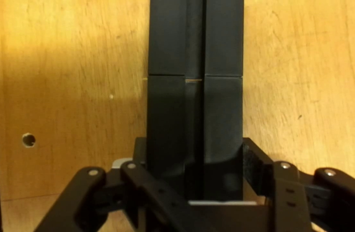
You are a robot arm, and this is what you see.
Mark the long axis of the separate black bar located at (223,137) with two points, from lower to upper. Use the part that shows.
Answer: (221,201) and (225,75)
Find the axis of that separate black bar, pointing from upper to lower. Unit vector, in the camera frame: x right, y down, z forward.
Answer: [-0.02, 1.00, 0.02]
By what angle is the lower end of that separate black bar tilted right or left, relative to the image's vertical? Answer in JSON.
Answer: {"direction": "left", "degrees": 2}
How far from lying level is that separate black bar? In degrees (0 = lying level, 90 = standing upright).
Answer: 4°
